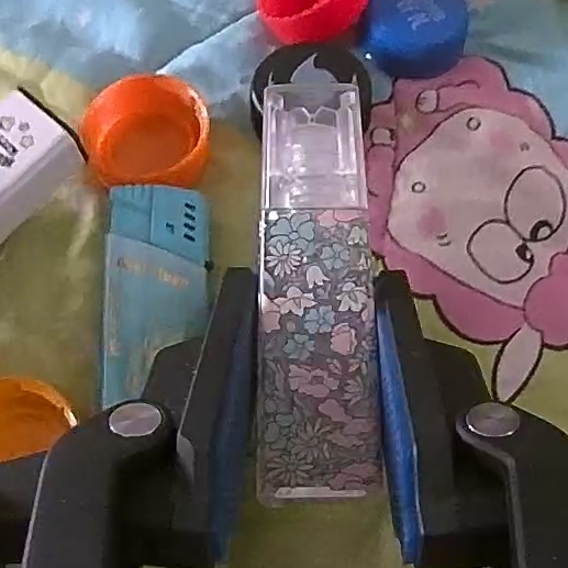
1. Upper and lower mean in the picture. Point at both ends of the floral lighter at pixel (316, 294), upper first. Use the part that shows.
(320, 82) and (313, 504)
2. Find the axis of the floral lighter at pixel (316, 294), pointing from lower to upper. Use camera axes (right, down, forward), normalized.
(0.04, -0.93, 0.37)
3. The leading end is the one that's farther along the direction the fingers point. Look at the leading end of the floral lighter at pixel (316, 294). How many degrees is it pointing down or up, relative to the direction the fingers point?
up by 39°
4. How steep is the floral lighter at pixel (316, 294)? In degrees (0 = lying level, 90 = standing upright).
2°
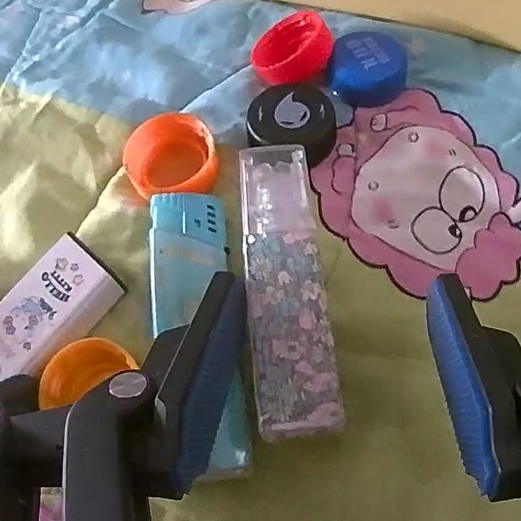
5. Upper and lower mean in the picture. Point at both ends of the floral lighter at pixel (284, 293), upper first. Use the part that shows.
(271, 146) and (302, 437)
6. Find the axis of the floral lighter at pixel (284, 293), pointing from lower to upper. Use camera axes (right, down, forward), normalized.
(-0.06, -0.89, 0.45)
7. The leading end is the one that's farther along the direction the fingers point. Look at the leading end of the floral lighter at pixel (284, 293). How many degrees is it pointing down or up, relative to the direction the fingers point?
up by 37°
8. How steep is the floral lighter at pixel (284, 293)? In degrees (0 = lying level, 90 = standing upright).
0°
